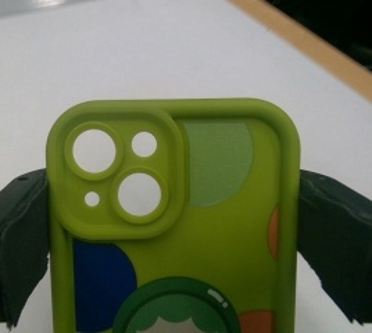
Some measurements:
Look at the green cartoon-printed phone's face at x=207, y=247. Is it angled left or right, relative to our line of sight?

right

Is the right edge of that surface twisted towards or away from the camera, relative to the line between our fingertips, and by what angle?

towards the camera by 1°

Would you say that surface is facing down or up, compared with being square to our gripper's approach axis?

up

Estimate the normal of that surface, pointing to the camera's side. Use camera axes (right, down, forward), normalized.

x=0.13, y=0.05, z=-0.99

